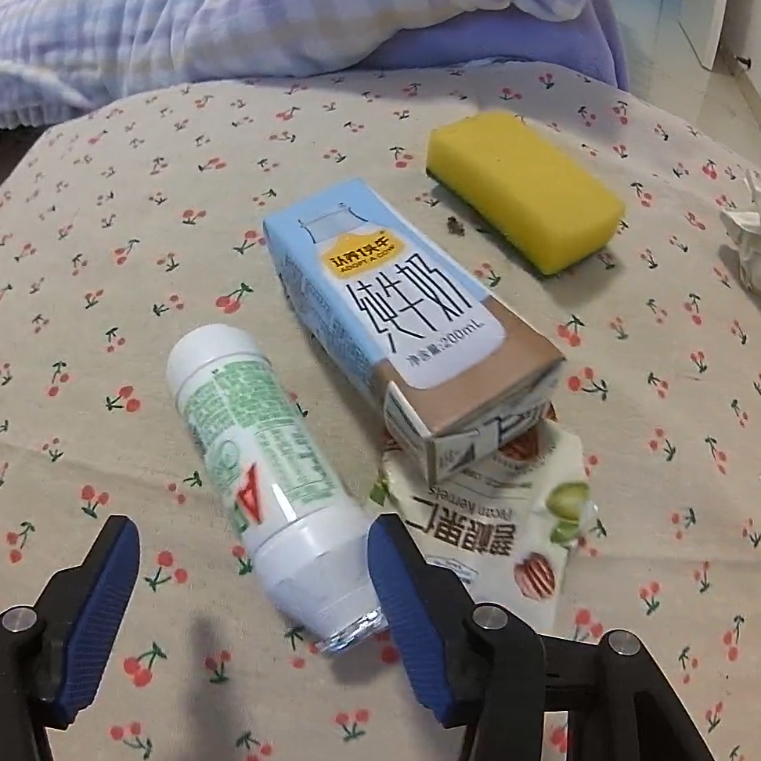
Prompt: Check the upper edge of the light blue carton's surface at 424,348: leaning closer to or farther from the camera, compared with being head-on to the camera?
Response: Farther

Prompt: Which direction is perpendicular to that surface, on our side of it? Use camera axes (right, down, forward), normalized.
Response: (-0.13, -0.55, -0.82)

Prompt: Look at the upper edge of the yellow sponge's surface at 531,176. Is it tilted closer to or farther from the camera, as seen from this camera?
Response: Farther

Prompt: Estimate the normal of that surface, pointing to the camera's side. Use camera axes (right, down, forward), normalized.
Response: (0.07, -0.44, -0.89)

